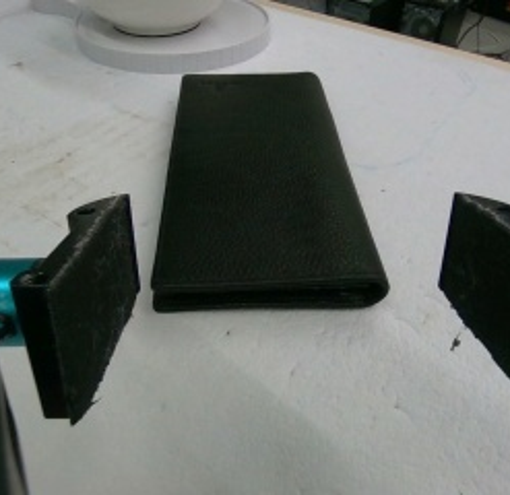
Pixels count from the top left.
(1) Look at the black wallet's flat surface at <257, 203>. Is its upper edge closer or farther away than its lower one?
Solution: Farther away
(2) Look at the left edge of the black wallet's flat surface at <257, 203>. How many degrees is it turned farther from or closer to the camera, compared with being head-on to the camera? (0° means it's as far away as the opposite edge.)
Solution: 1° closer to the camera
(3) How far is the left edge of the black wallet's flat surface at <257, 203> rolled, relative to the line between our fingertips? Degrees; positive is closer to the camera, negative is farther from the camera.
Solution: 0
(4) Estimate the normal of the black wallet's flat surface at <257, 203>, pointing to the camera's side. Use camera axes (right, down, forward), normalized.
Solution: x=0.01, y=-0.71, z=-0.71
